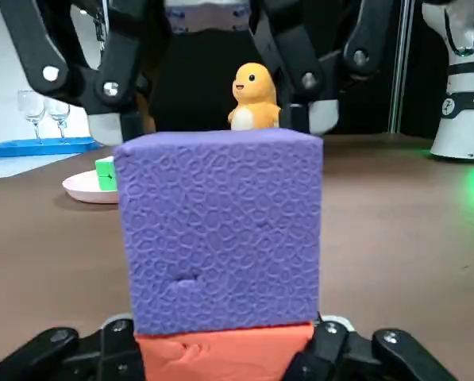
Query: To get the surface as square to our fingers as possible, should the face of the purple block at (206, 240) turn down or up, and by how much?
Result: Turn it 10° up.
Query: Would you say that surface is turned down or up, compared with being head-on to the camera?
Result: Down.
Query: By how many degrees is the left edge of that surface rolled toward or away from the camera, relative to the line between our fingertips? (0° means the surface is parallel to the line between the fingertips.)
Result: 4° toward the camera.
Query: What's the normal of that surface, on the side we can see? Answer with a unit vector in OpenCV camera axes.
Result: (0.01, 0.28, -0.96)
